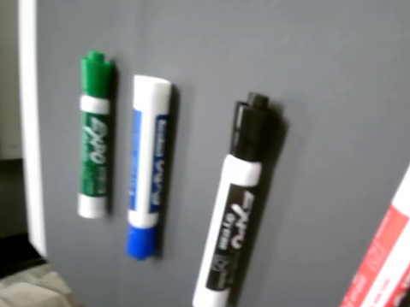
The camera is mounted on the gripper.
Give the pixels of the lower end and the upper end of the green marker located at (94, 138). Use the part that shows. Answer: (93, 217) and (97, 52)
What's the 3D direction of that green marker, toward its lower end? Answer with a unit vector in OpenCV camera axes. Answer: (-0.18, 0.94, 0.28)
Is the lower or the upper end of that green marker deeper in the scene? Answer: lower
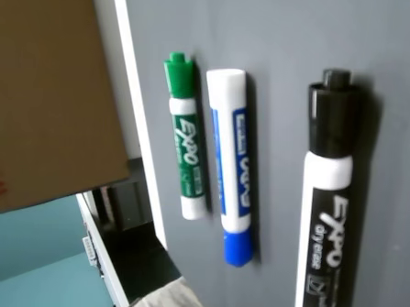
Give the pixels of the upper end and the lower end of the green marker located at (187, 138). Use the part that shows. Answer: (177, 52) and (196, 219)
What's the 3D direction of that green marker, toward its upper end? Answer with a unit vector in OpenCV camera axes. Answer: (-0.08, -0.93, -0.37)
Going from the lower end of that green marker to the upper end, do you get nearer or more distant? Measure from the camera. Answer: nearer
